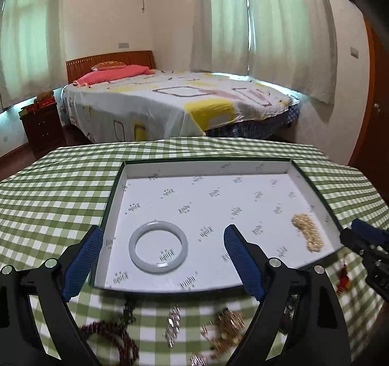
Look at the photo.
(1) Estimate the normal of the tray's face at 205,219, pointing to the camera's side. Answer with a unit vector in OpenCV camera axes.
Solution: x=0.07, y=-0.77, z=-0.63
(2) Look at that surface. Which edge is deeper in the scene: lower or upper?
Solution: Upper
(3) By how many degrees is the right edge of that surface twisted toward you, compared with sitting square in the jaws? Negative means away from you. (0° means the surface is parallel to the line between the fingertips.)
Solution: 3
